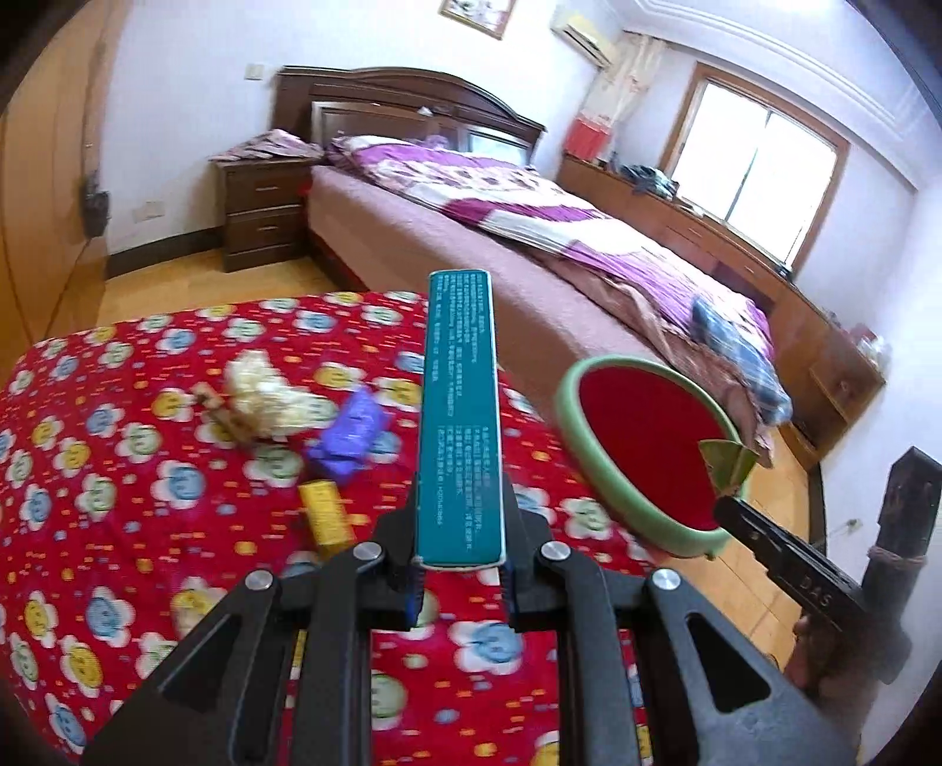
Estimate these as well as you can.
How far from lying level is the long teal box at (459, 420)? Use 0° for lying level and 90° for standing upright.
20 degrees
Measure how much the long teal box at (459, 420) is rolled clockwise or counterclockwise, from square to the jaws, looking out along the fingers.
1 degree counterclockwise
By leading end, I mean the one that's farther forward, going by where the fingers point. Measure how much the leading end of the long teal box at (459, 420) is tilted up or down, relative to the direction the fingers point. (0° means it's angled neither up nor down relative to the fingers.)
47 degrees up
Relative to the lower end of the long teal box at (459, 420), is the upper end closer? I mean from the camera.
no
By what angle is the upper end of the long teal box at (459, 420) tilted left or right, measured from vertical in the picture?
0 degrees
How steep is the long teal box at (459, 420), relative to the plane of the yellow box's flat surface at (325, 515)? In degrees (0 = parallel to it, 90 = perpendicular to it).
23 degrees
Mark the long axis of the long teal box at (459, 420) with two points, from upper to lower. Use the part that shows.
(459, 269) and (459, 571)
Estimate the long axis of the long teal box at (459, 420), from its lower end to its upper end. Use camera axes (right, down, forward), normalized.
[-0.01, -0.88, 0.48]
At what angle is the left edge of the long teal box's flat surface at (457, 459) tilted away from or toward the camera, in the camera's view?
4 degrees away
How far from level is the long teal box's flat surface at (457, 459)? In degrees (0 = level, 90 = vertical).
26 degrees
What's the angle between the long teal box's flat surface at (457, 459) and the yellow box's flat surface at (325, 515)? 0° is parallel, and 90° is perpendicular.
29 degrees
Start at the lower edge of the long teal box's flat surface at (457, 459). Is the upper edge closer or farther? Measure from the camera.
farther
